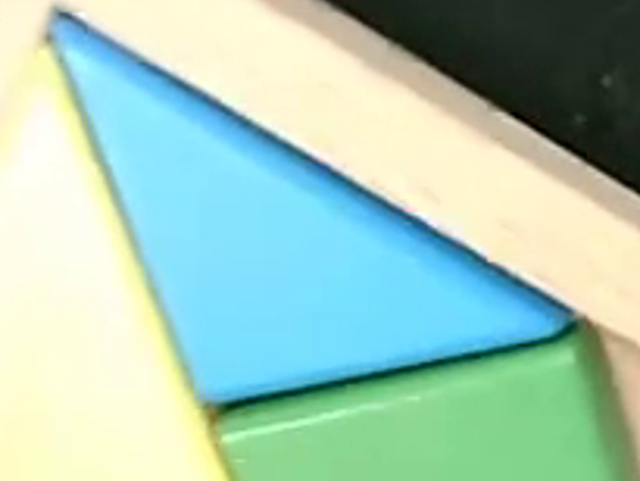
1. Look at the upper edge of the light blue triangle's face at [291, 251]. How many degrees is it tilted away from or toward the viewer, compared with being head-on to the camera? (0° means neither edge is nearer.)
17 deg toward the viewer
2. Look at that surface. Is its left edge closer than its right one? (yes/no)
no
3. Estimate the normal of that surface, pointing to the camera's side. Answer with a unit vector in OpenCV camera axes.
x=-0.35, y=0.26, z=-0.90
